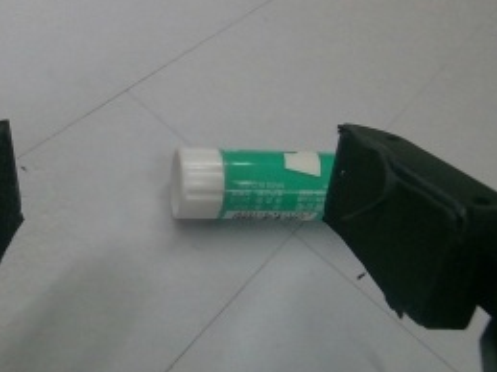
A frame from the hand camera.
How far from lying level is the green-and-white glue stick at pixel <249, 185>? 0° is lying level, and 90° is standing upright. 3°
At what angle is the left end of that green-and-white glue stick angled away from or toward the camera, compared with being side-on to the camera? toward by 18°
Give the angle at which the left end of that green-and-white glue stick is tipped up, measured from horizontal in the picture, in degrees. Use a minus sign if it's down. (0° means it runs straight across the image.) 1
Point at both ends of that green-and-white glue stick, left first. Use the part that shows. <171, 184> and <333, 186>
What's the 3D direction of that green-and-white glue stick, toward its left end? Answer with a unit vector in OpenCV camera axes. [-0.96, -0.01, -0.30]
